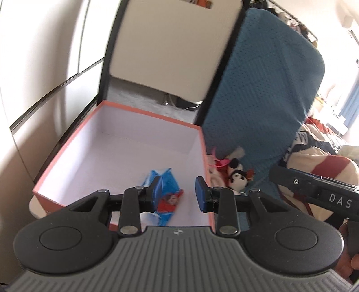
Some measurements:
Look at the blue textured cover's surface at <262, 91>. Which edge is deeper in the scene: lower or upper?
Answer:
lower
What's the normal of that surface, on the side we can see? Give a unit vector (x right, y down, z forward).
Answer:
[0.02, 0.54, -0.84]
